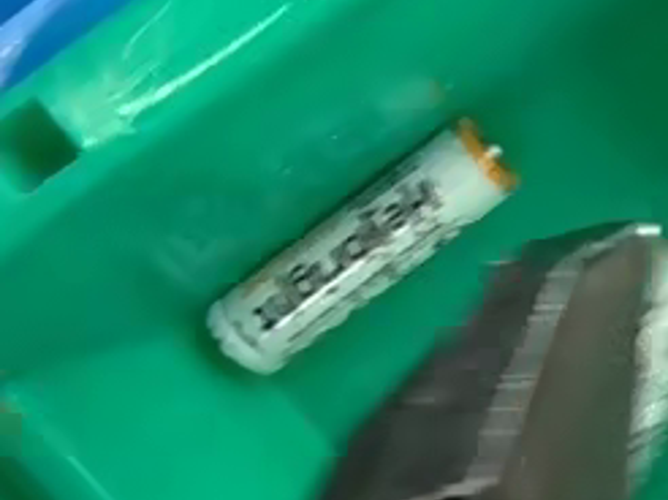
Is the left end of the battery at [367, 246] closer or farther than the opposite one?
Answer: Farther
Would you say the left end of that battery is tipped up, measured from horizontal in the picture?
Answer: No
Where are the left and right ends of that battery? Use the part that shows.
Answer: [225, 351] and [497, 150]
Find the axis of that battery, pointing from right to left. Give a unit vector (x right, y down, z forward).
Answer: [-0.74, 0.60, 0.31]
